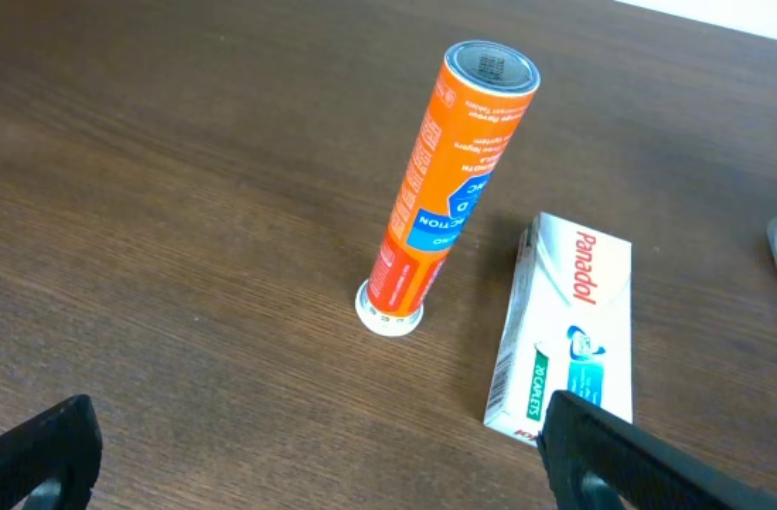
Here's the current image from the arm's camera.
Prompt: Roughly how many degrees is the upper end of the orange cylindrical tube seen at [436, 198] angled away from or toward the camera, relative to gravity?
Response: 0 deg

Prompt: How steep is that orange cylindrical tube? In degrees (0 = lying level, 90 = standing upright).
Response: 89 deg

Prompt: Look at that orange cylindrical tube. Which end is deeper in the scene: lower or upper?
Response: the lower end

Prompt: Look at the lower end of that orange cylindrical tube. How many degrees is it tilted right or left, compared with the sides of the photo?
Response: 22 deg left

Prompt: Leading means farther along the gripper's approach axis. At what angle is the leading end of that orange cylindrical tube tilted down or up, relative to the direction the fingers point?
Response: 62 deg down

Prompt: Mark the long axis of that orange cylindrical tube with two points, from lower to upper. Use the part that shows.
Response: [380, 334] and [499, 44]

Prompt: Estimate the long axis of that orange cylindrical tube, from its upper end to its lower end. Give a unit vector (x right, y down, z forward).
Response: [-0.20, 0.59, 0.78]

